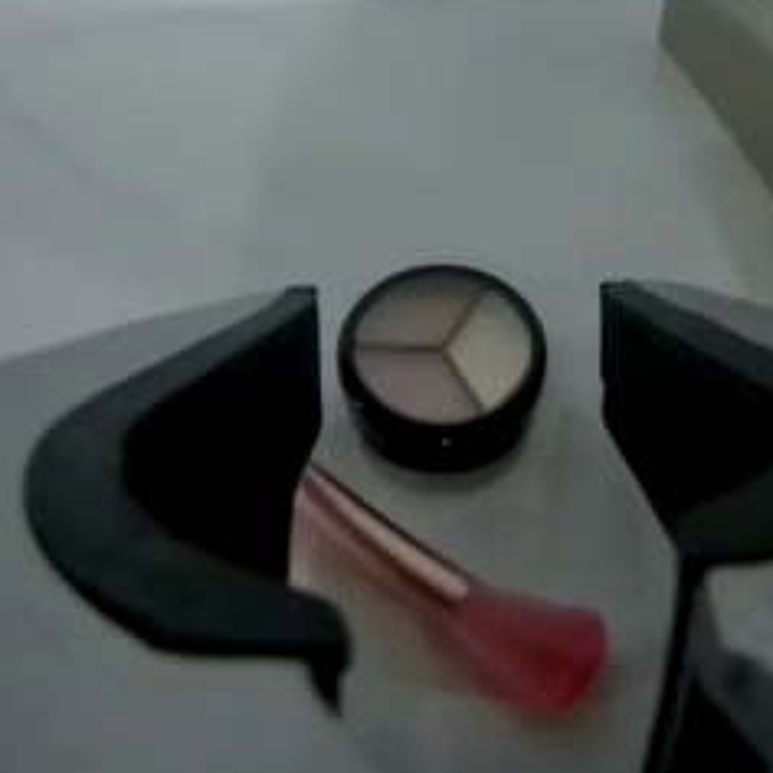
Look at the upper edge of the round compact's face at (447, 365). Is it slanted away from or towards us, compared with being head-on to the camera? Away
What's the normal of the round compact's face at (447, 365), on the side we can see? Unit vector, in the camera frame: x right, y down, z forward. x=-0.11, y=-0.38, z=-0.92
